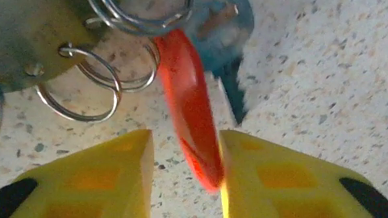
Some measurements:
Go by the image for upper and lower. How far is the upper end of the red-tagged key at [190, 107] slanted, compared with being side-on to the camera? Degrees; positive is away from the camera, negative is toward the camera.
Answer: -21
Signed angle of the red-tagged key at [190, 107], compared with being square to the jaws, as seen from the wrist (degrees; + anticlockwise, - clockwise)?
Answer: 15
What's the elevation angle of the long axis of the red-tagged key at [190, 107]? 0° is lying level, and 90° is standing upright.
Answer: 26 degrees
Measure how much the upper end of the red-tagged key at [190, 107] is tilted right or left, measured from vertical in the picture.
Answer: 15 degrees left
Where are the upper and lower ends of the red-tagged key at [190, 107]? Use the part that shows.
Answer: [170, 31] and [214, 191]
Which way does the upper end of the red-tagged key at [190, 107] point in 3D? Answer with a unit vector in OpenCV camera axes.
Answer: x=-0.25, y=-0.91, z=-0.34
